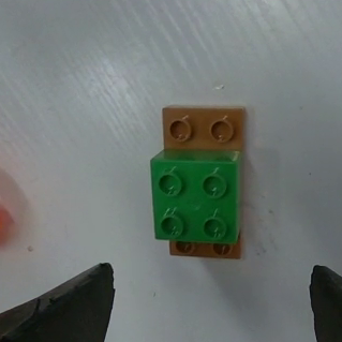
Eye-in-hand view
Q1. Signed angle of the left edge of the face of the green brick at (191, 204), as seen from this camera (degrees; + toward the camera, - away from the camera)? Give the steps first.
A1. Normal (right, down, forward): x=-0.23, y=0.22, z=-0.95
Result: -11

